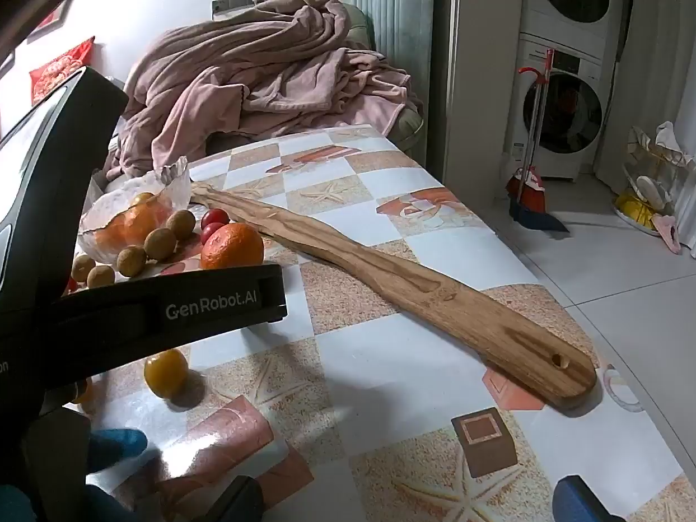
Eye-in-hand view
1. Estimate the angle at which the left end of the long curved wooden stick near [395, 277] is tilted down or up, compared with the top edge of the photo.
27 deg up
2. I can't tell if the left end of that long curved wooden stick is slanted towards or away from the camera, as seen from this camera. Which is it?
Away from the camera
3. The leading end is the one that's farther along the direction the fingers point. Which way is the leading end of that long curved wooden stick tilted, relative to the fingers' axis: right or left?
Left
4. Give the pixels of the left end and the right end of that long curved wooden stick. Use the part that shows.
[190, 190] and [590, 390]
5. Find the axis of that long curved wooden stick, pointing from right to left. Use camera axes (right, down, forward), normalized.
(-0.68, -0.34, 0.65)
